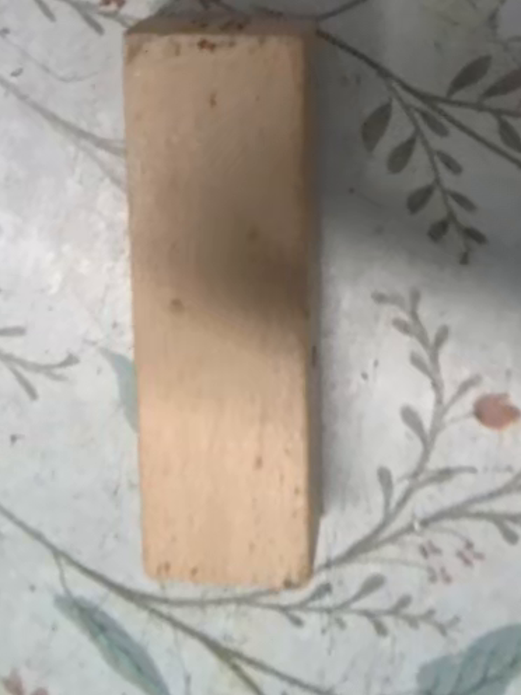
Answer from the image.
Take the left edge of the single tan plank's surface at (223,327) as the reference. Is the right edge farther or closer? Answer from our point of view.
Closer.
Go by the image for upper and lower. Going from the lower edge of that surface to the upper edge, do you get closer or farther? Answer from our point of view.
Closer.
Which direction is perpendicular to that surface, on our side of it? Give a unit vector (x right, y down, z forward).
x=-0.16, y=0.46, z=-0.87
